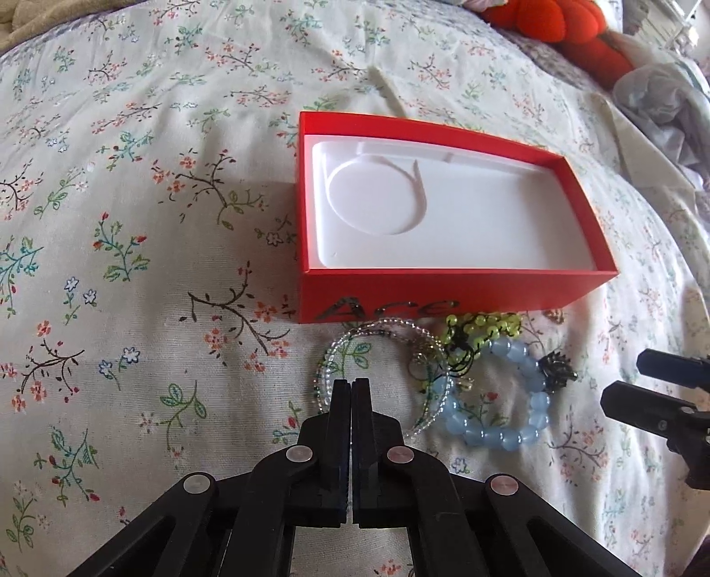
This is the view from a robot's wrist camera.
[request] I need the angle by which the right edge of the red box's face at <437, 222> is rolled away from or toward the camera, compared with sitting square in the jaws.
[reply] 8 deg away from the camera
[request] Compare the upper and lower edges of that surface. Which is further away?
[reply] the upper edge
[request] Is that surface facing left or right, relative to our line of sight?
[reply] right
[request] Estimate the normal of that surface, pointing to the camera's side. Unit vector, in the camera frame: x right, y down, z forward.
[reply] (0.15, -0.39, -0.91)
